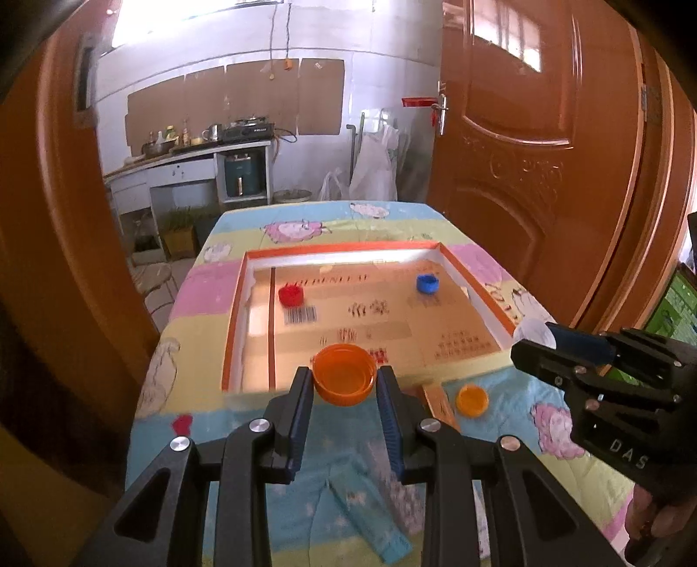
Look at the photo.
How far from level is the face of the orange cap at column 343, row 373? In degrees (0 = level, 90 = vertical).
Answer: 11°
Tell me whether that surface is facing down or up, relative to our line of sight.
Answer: Up
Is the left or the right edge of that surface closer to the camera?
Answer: Left
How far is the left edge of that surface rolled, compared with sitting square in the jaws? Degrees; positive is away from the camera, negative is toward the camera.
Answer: -8
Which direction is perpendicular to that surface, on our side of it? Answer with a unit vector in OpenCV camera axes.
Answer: (0.16, -0.70, -0.70)
